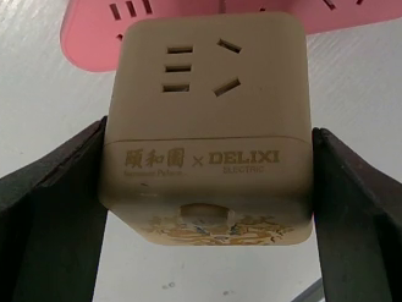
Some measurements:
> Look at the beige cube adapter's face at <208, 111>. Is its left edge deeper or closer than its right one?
deeper
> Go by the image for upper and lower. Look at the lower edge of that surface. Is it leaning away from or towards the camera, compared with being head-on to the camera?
towards
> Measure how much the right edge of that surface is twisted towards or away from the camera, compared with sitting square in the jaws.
towards by 6 degrees
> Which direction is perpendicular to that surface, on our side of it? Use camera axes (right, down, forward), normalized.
x=-0.17, y=-0.40, z=-0.90
